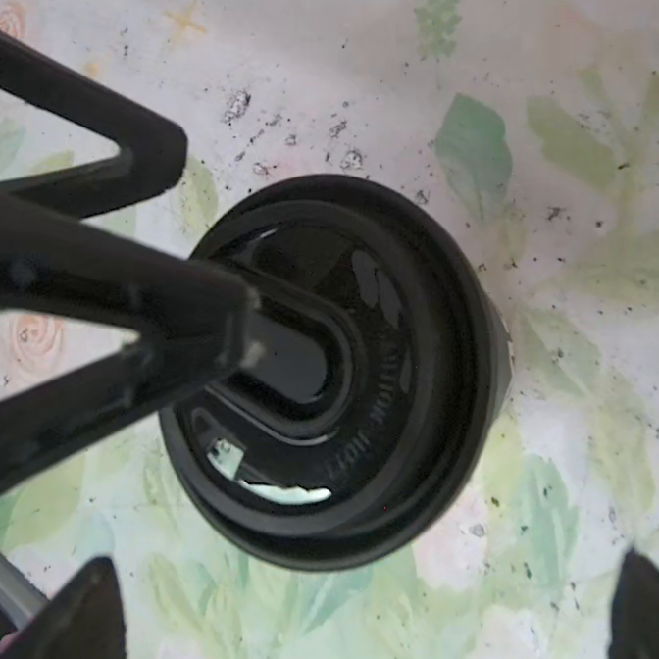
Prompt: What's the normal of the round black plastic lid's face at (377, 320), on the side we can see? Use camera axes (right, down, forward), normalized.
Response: x=-0.37, y=-0.11, z=-0.92

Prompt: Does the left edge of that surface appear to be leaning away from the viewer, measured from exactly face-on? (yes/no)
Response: yes

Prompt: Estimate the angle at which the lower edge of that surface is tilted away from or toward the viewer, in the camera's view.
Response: toward the viewer by 7 degrees

